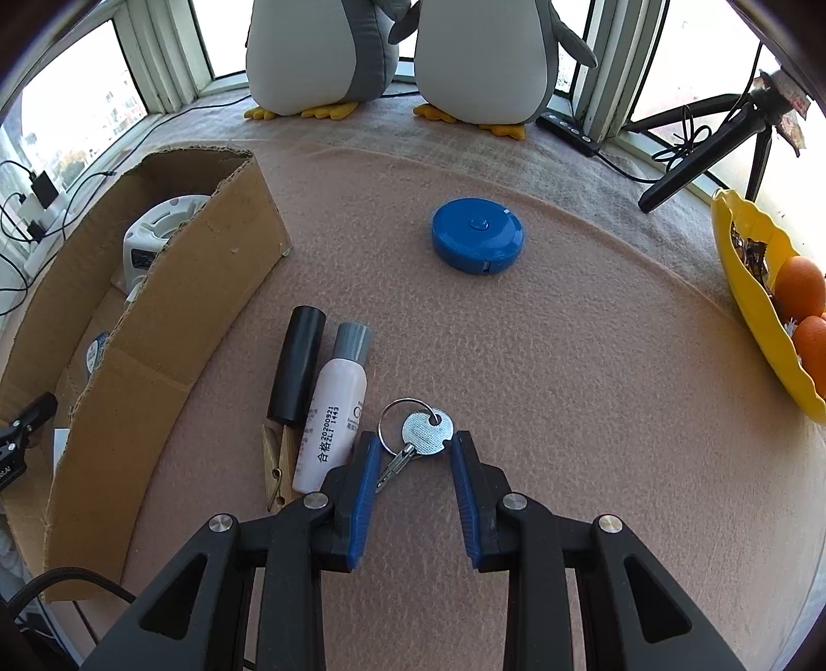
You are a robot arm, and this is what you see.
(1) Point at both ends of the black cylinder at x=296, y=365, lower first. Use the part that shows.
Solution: x=284, y=424 and x=310, y=306
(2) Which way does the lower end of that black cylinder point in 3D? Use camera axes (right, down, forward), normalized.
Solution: (-0.09, 0.90, -0.43)
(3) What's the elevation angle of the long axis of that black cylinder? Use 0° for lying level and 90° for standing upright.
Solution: 1 degree.
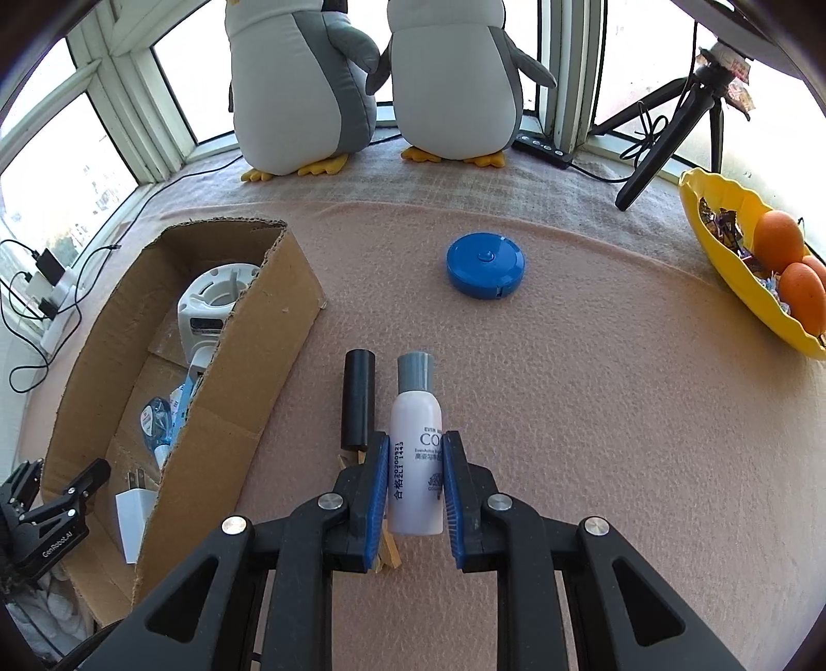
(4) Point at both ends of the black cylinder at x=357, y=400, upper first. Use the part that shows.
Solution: x=360, y=349 and x=356, y=451
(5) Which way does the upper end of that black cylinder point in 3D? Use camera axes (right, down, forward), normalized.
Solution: (-0.02, -0.85, 0.52)
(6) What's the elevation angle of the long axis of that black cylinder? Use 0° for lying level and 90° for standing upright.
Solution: 0 degrees.
